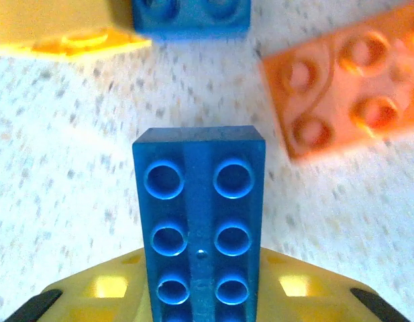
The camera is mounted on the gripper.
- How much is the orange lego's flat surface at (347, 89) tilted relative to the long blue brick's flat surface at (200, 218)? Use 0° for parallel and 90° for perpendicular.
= 7 degrees
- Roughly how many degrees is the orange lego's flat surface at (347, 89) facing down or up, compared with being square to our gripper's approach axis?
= up by 11 degrees
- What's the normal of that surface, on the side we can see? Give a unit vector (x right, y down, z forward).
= (-0.14, 0.25, -0.96)
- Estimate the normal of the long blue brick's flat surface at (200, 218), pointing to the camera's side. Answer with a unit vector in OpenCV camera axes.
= (-0.01, 0.28, -0.96)
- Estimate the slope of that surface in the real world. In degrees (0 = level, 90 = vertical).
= 5 degrees
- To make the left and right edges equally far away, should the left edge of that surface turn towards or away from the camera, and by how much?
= turn it towards the camera by 2 degrees
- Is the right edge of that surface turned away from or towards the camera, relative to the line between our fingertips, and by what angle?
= towards by 2 degrees
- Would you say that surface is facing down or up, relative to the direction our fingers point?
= up
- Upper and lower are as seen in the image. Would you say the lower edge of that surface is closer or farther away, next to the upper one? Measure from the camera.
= farther away
